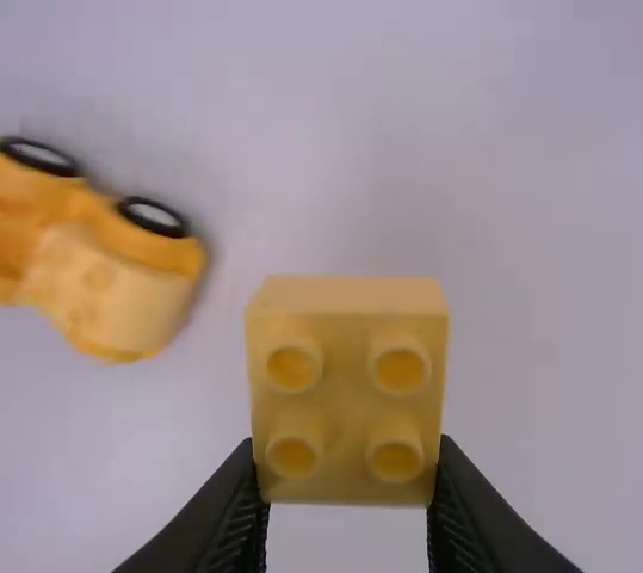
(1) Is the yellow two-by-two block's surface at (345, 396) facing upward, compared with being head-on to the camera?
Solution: No.
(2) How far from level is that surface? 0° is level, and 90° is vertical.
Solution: 4°.
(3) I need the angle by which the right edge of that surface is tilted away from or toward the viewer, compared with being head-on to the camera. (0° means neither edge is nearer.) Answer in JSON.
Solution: {"direction": "none", "degrees": 0}
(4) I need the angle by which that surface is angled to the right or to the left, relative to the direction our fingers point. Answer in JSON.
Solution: {"direction": "none", "degrees": 0}
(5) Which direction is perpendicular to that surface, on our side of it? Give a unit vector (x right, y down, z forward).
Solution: (-0.05, 0.26, -0.96)
